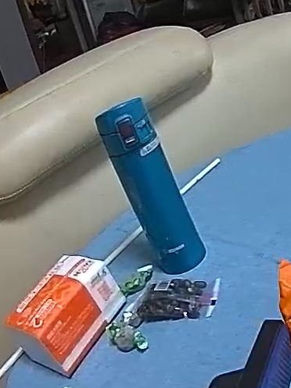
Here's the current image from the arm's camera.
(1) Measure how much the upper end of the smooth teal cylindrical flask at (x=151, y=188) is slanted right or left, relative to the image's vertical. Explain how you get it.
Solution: Ends: upper (x=117, y=104); lower (x=189, y=271)
Result: 23 degrees left
